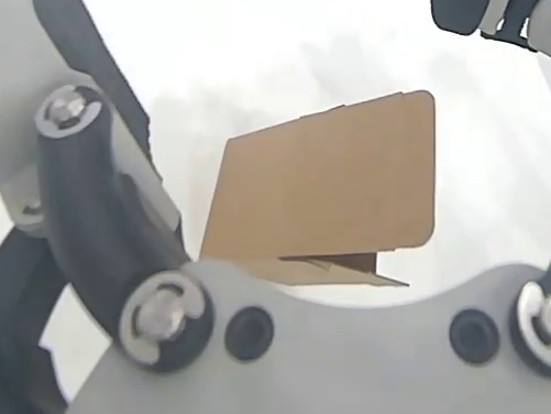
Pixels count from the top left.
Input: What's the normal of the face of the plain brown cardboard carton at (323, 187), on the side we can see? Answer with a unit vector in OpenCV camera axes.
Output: x=-0.71, y=-0.30, z=-0.63
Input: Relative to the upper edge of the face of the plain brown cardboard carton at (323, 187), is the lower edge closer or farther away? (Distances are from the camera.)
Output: closer
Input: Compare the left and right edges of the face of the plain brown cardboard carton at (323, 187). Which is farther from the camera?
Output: the left edge
